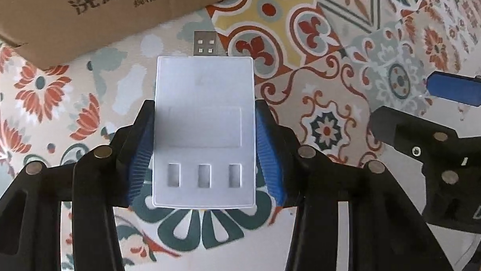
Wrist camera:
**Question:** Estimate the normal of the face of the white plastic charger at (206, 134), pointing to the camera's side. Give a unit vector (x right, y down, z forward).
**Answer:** (0.16, -0.02, -0.99)

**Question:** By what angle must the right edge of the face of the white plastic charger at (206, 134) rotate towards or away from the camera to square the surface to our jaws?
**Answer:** 0 degrees

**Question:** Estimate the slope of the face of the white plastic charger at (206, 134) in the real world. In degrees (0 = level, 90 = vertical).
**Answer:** 2 degrees

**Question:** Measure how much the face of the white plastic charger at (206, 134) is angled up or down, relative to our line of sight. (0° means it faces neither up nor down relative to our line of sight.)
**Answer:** 1 degree up

